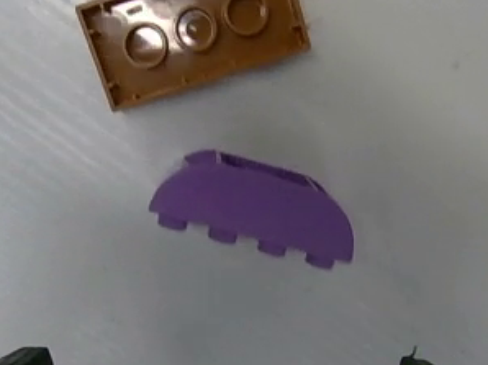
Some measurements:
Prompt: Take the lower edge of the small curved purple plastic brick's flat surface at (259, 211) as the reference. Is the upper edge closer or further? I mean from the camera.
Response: Closer.

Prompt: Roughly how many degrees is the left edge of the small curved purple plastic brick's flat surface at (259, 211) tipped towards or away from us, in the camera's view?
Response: 4 degrees towards us.

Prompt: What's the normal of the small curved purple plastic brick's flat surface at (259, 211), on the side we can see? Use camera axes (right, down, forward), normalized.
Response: x=0.04, y=0.12, z=-0.99

